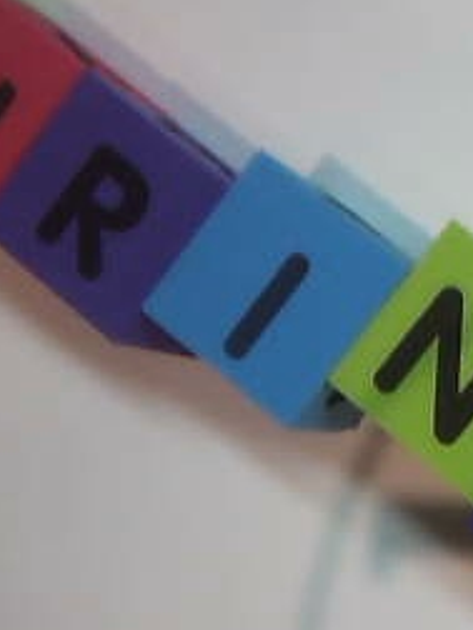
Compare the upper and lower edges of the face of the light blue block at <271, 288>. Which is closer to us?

Lower.

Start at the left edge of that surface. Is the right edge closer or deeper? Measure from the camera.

Closer.

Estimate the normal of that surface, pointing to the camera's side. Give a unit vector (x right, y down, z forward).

x=-0.43, y=-0.11, z=-0.90

